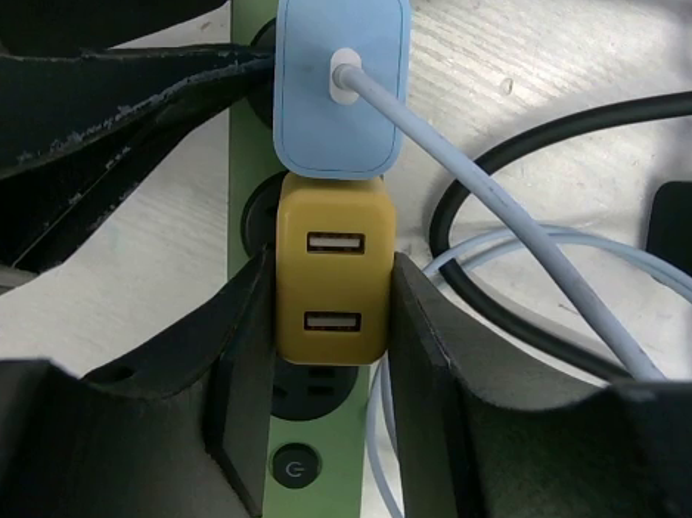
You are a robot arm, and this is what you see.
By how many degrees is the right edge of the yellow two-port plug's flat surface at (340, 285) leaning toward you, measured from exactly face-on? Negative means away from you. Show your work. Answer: Normal (right, down, forward): x=0.05, y=0.32, z=-0.95
Result: -2
